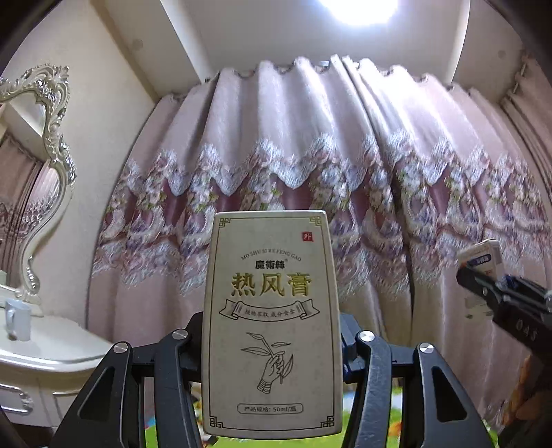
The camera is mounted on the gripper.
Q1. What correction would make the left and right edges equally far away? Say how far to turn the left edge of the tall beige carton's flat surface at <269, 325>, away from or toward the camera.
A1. 0 degrees

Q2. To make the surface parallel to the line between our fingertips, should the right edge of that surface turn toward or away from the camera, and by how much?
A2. 0 degrees

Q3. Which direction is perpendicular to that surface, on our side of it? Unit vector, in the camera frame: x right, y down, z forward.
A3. [0.02, -0.54, -0.84]

